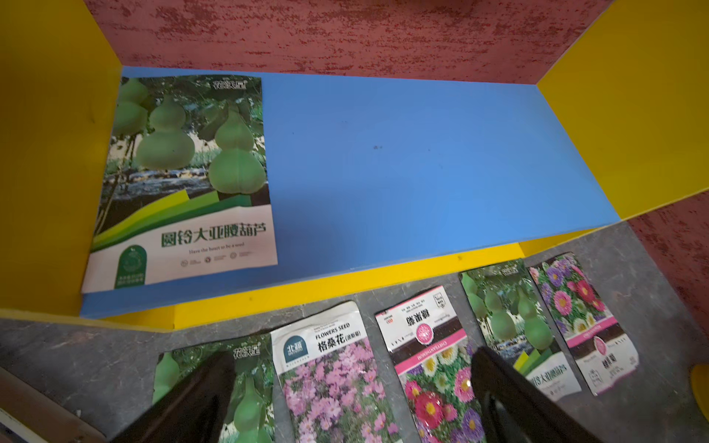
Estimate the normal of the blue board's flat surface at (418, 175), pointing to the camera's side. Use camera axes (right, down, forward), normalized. [0.23, -0.40, -0.89]
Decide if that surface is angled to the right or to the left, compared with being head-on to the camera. To the right
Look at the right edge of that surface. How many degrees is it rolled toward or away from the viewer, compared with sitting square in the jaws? Away from the viewer by 13 degrees
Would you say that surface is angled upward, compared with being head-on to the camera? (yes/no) Yes
